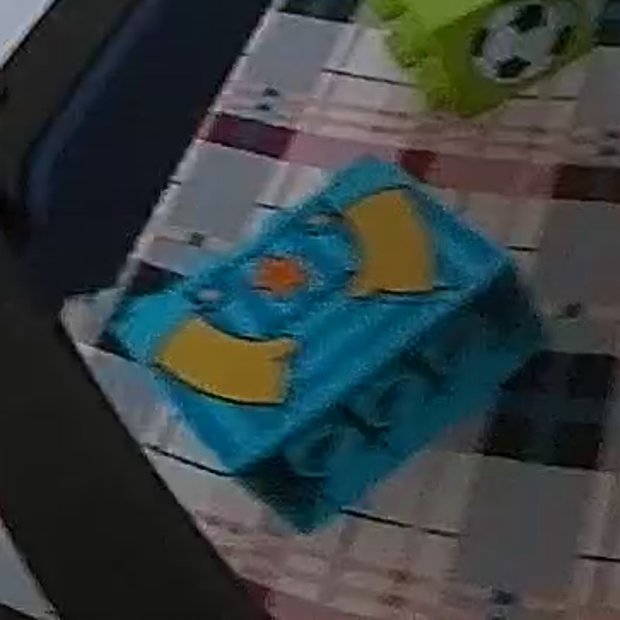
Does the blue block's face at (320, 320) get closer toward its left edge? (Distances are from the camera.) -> no
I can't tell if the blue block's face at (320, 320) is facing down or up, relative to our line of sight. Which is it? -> up
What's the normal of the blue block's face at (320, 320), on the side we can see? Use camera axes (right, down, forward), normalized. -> x=-0.31, y=-0.50, z=-0.81
